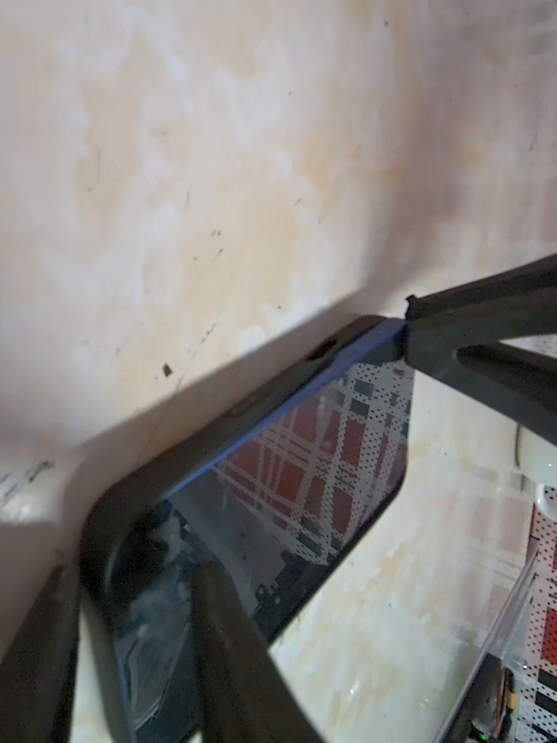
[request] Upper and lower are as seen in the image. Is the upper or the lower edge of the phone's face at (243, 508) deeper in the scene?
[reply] the lower edge
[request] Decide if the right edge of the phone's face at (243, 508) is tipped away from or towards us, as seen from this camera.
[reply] away from us
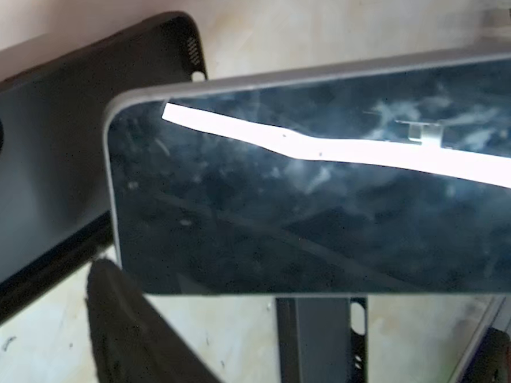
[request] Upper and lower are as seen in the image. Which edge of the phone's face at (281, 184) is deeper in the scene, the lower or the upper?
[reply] the lower edge
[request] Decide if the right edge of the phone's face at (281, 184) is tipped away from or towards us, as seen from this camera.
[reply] away from us
